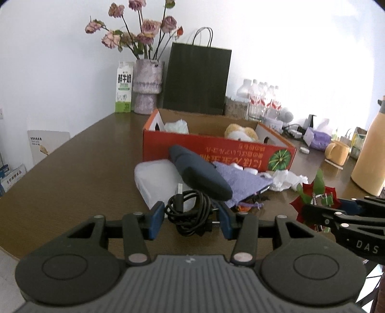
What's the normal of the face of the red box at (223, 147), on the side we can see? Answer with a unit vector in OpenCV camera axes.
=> (0.06, 0.46, -0.88)
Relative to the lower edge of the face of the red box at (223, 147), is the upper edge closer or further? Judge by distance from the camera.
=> Closer
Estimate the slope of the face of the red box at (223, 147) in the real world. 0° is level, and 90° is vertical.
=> 88 degrees
